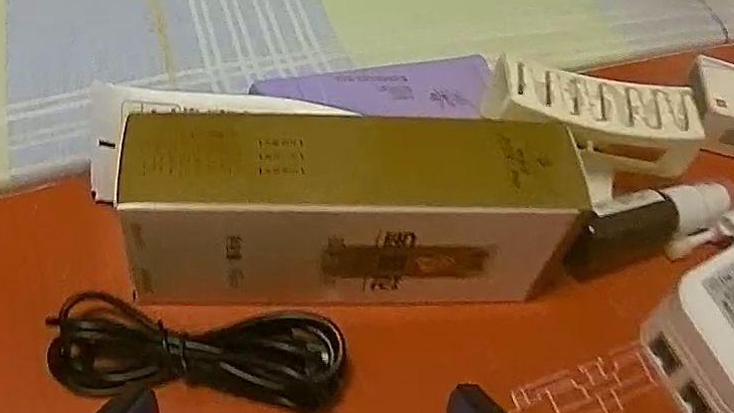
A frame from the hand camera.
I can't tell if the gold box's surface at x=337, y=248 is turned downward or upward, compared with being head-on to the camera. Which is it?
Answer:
down
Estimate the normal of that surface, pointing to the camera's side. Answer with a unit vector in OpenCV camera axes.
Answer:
[0.10, 0.80, -0.60]
